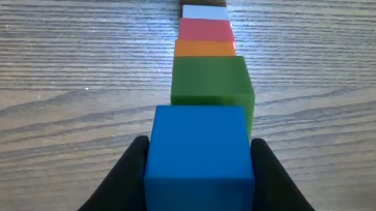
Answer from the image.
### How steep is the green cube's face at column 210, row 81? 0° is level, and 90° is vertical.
87 deg

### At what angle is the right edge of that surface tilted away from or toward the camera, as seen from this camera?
1 deg toward

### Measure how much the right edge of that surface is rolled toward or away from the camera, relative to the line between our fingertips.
3 deg toward

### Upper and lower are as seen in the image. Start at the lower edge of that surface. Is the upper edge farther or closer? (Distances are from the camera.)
Farther

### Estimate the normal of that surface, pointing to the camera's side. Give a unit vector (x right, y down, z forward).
x=-0.04, y=-0.79, z=-0.62

